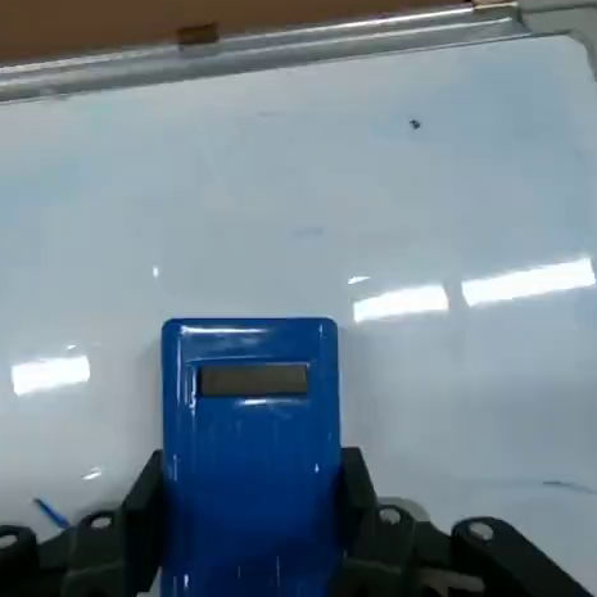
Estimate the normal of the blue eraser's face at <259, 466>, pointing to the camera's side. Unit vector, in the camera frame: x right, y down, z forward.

(0.09, -0.13, -0.99)

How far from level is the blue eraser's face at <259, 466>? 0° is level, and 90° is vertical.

9°.

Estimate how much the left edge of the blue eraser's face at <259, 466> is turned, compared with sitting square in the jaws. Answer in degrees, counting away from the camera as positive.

-5

